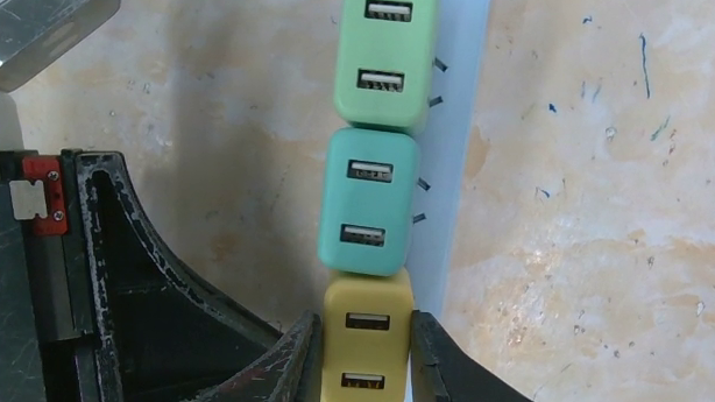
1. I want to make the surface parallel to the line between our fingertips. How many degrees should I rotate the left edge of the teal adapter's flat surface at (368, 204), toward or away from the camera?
turn it 6 degrees toward the camera
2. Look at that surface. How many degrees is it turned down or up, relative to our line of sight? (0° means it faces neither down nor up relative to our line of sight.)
3 degrees down
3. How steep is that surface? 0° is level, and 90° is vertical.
3 degrees
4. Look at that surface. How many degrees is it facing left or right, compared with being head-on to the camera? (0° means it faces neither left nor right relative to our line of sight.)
7 degrees left
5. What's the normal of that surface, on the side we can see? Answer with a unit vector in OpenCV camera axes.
x=-0.15, y=0.04, z=-0.99
